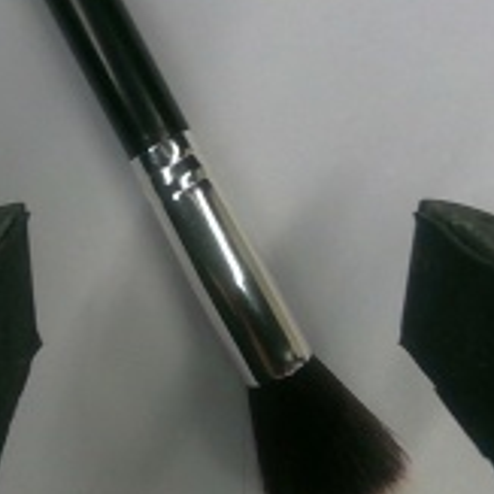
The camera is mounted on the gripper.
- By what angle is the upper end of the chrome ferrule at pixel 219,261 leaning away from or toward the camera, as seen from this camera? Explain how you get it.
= Ends: upper 156,146; lower 283,377
Axis, lower to upper (right, down, forward): x=-0.48, y=-0.87, z=-0.10
Result: Toward the camera by 6°.
